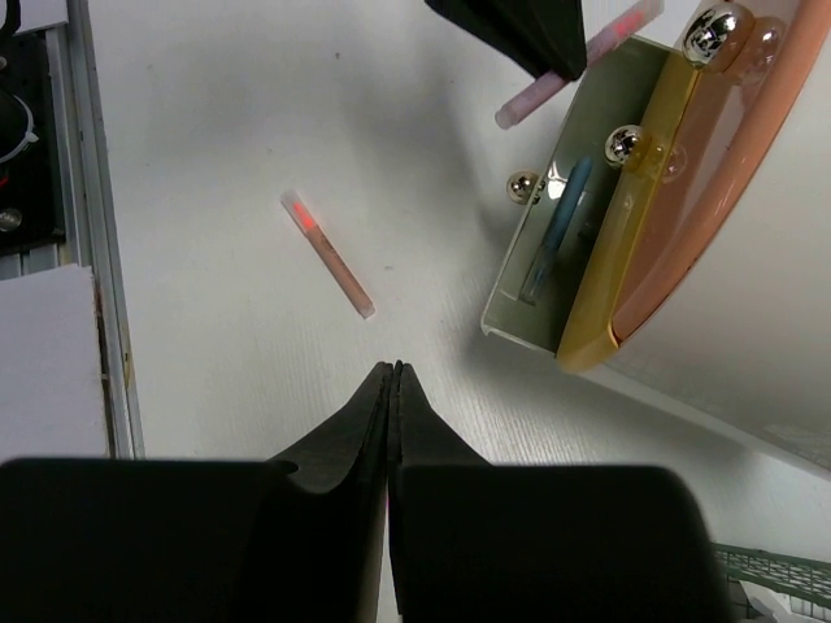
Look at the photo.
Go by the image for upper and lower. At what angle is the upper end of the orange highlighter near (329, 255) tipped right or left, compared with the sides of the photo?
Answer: 35° left
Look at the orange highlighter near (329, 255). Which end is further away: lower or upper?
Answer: upper
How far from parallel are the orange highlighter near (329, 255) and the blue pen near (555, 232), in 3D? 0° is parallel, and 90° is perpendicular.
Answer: 59°
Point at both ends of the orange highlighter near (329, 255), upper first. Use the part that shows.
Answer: (285, 192) and (371, 316)
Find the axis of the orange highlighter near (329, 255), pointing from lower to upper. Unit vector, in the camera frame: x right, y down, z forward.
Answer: x=-0.57, y=-0.79, z=0.22
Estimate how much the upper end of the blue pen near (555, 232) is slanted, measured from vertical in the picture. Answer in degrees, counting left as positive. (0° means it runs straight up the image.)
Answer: -22
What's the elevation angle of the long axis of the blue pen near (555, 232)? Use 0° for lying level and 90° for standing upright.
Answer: 3°
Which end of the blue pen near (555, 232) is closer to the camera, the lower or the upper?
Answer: lower
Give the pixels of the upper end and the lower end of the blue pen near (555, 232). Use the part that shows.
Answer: (586, 156) and (526, 302)
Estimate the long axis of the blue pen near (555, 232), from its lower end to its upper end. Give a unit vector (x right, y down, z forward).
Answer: x=0.41, y=-0.90, z=0.17
